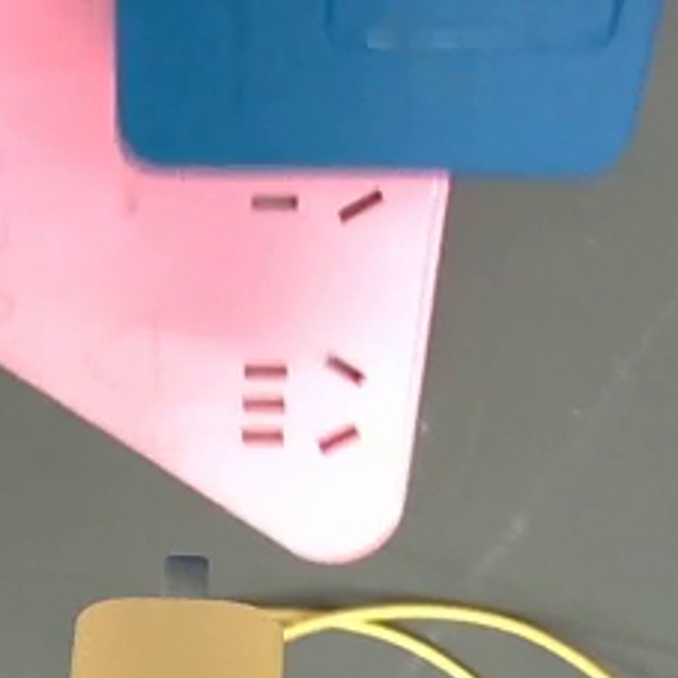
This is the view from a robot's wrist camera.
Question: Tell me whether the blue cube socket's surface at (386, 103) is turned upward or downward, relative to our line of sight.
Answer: down

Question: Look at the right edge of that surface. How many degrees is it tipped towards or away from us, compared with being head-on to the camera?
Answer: away by 6 degrees

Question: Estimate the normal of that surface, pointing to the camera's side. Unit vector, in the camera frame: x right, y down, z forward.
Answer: x=0.07, y=0.38, z=-0.92

